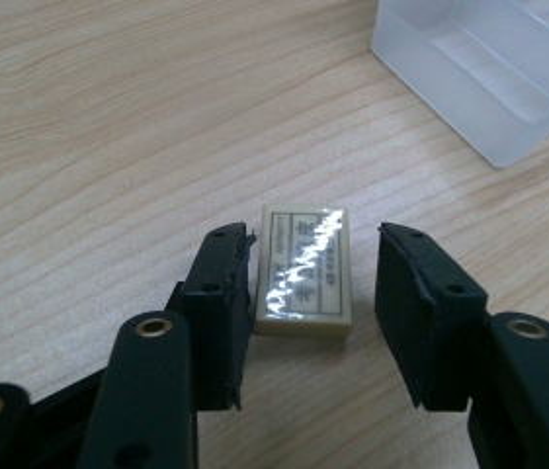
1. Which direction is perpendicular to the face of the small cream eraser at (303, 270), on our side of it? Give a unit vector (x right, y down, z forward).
x=-0.02, y=-0.52, z=-0.85
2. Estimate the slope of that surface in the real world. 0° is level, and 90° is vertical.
4 deg
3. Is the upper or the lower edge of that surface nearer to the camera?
lower
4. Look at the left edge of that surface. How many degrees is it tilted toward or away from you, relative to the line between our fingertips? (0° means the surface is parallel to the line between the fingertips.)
2 deg away
